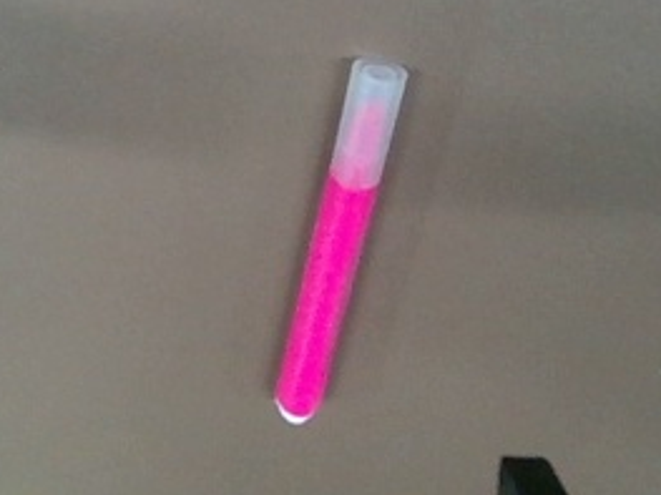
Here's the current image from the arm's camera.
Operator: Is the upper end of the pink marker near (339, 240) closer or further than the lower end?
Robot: Closer
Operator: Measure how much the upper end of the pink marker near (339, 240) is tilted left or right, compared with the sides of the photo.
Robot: 14° right
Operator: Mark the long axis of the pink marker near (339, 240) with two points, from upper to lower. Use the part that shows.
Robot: (382, 61) and (294, 423)
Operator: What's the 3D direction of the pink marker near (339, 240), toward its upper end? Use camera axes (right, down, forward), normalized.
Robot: (0.20, -0.81, -0.56)
